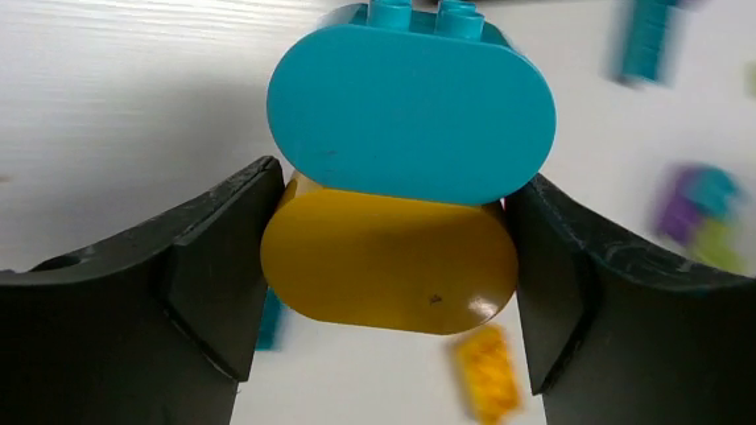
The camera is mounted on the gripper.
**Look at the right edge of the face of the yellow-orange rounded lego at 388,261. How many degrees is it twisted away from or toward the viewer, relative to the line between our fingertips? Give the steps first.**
Normal (right, down, forward): x=-0.07, y=0.47, z=-0.88
Line between the fingertips: x=1.00, y=0.01, z=-0.07
Result: 0°.

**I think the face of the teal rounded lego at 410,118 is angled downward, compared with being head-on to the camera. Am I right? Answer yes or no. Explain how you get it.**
Normal (right, down, forward): x=-0.06, y=0.48, z=-0.87
Result: Yes.

